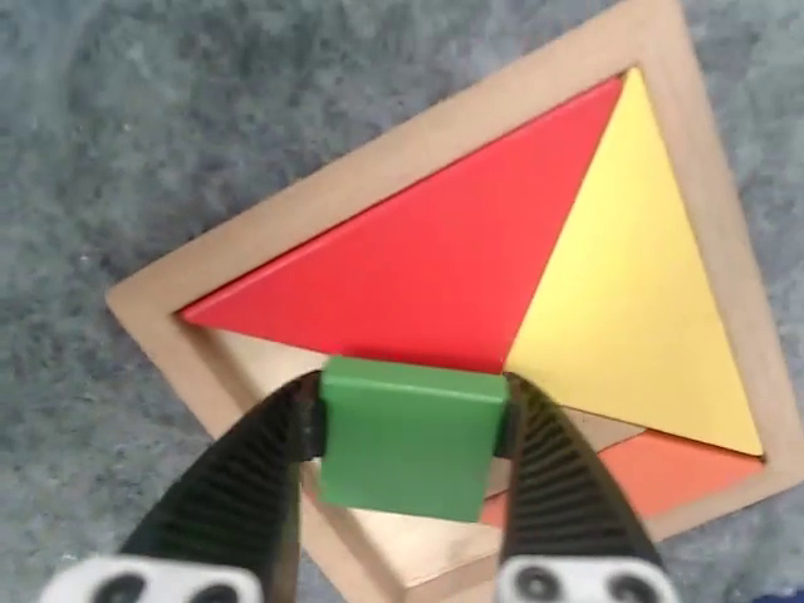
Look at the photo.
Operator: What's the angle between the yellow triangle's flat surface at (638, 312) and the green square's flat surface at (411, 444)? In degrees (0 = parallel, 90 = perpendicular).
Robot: 8 degrees
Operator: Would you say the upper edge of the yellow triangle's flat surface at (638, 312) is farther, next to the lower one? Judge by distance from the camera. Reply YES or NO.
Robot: NO
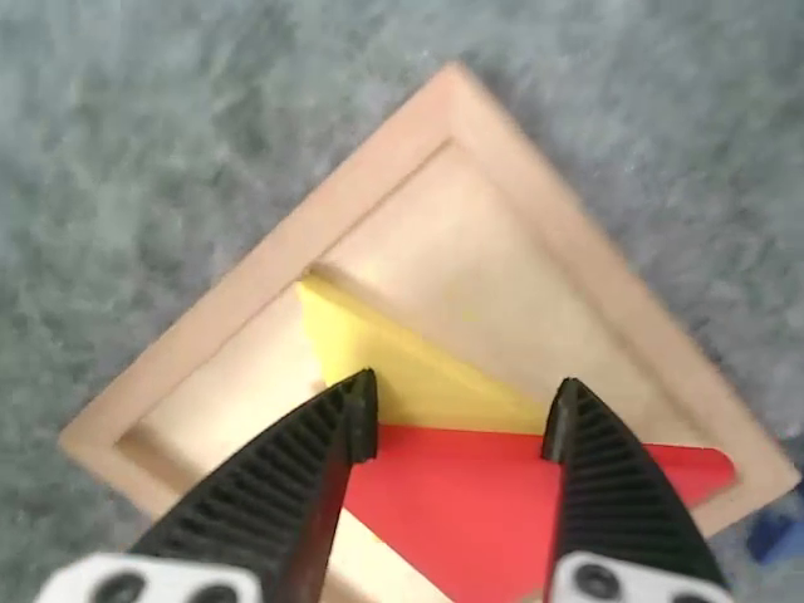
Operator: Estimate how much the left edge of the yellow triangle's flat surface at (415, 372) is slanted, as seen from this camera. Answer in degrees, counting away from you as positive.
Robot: 6
